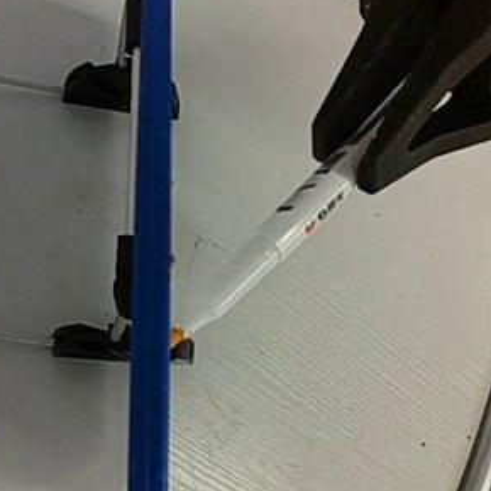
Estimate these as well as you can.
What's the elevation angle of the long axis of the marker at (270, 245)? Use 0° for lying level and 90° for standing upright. 15°
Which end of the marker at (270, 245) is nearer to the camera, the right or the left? left
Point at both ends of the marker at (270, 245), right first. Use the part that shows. (368, 145) and (169, 342)
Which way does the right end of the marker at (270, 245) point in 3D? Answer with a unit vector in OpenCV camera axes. x=0.69, y=-0.66, z=0.30
